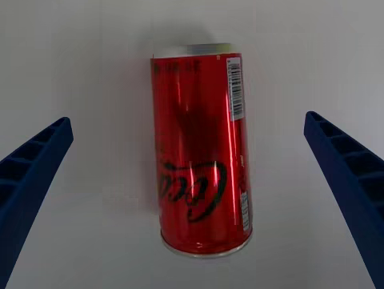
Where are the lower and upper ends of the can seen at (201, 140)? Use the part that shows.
(211, 256) and (192, 45)
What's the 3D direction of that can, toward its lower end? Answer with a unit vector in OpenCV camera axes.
(0.09, 0.96, 0.25)
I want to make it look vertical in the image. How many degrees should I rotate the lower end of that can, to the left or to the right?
Turn it to the left by 5°.
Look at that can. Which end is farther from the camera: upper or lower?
The lower end.
